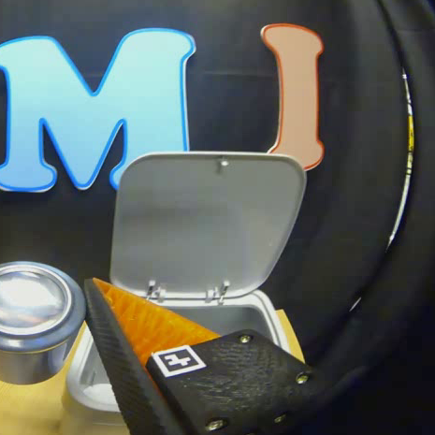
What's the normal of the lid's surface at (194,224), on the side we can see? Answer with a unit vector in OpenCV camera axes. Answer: x=0.24, y=0.51, z=-0.83
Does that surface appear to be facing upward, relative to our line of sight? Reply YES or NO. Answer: NO
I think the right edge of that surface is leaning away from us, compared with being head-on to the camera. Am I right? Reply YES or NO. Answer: YES
